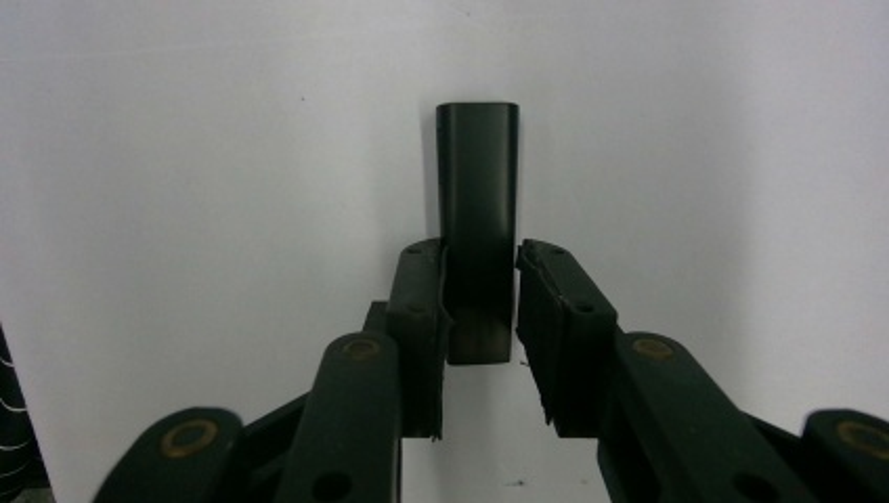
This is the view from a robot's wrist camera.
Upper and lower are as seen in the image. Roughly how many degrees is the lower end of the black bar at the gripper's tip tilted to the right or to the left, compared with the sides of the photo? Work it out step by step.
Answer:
Ends: lower 483,363; upper 474,102
Result: right by 2 degrees
